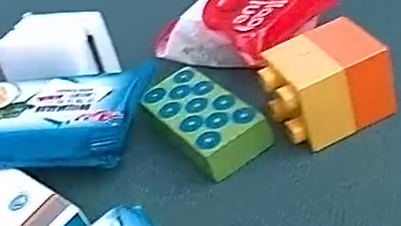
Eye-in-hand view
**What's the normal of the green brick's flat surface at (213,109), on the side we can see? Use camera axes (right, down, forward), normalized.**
[-0.32, -0.74, -0.59]

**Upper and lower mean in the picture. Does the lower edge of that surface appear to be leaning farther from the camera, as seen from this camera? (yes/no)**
No.

